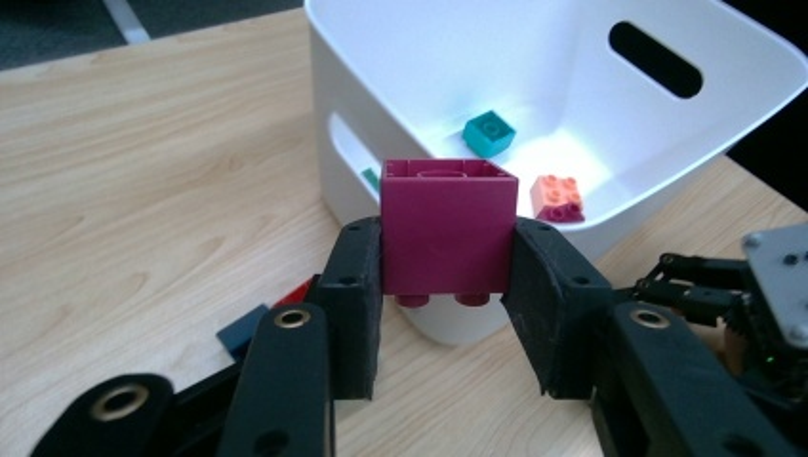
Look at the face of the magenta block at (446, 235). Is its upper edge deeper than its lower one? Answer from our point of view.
No

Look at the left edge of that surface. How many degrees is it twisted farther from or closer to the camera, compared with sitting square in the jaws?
0°

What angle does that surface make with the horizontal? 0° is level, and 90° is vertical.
50°

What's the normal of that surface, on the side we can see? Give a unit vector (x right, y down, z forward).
(0.00, 0.27, -0.96)

